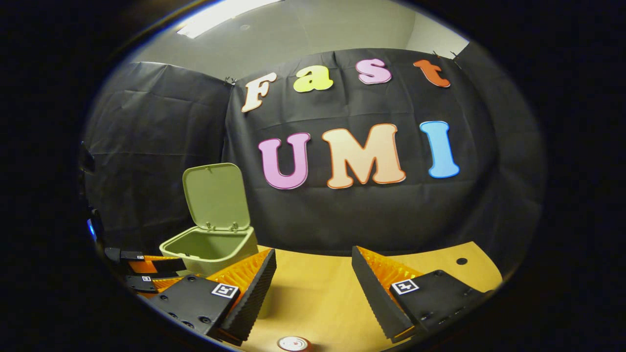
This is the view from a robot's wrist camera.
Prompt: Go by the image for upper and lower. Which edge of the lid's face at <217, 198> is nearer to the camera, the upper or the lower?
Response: Upper

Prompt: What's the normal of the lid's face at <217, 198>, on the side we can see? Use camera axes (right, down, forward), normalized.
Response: [0.12, 0.15, -0.98]

